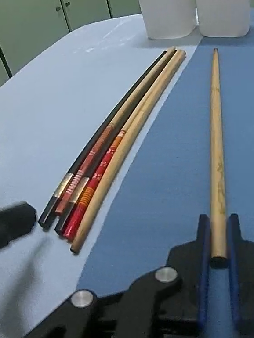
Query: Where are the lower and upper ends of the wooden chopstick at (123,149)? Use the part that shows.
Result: (73,252) and (183,50)
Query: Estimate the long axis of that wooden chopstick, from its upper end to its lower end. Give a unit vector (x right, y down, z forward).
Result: x=-0.37, y=0.74, z=-0.56
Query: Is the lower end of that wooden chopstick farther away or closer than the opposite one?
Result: closer
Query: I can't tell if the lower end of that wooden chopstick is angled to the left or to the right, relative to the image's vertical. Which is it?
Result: left
